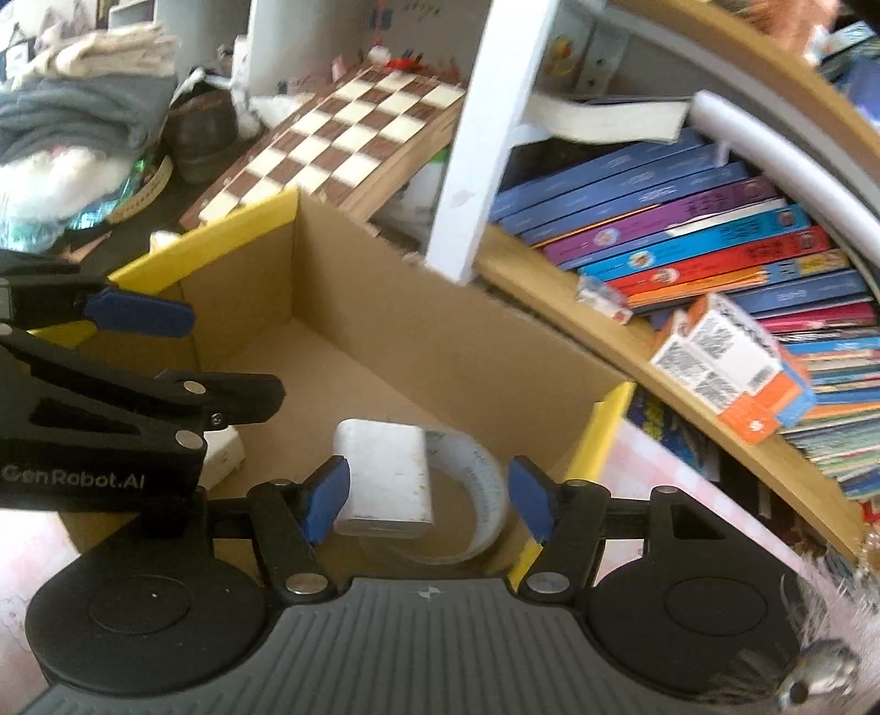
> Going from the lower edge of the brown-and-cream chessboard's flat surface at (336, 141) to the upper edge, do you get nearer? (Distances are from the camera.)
No.
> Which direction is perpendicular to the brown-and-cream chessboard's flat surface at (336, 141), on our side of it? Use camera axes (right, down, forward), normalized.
x=-0.07, y=-0.32, z=-0.94
